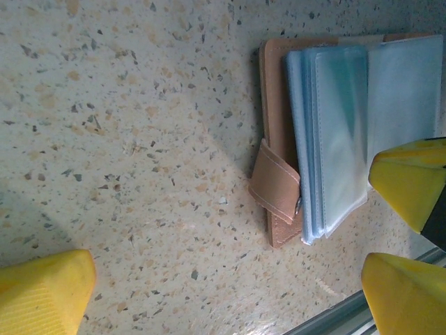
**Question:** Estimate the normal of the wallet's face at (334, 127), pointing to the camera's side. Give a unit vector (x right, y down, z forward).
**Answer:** [0.61, 0.13, -0.78]

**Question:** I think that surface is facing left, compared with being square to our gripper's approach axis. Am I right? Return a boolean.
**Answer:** false

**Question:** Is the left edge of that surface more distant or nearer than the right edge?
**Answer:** nearer

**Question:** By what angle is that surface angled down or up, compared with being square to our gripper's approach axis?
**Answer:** up by 17 degrees

